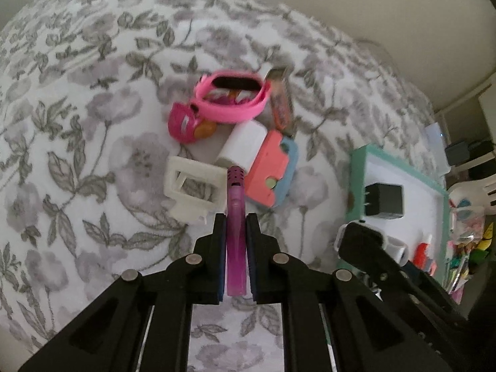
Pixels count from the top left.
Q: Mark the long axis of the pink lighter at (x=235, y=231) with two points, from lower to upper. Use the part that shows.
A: (x=235, y=296) and (x=236, y=166)
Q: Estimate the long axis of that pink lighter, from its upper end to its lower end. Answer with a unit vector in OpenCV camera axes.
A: [0.02, 0.93, -0.36]
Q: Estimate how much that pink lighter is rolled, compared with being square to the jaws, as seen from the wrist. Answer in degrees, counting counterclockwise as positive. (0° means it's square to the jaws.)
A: -1
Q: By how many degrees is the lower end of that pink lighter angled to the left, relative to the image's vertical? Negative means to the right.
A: 0
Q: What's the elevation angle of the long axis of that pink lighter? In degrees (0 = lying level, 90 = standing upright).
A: 11°
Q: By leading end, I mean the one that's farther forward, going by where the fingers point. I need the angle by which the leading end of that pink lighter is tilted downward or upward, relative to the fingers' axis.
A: upward by 48°
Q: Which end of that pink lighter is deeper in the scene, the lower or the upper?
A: the upper end
